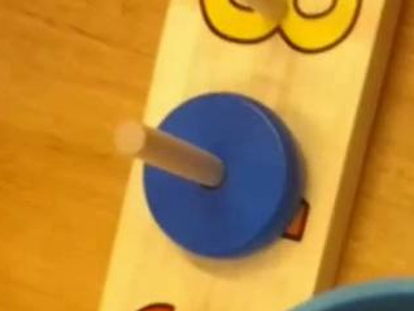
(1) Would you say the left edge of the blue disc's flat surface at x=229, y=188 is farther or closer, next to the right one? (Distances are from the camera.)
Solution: farther
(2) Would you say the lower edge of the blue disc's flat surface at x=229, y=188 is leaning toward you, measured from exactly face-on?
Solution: yes
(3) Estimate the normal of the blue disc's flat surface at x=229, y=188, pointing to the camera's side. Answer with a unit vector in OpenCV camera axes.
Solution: [-0.46, -0.17, -0.87]
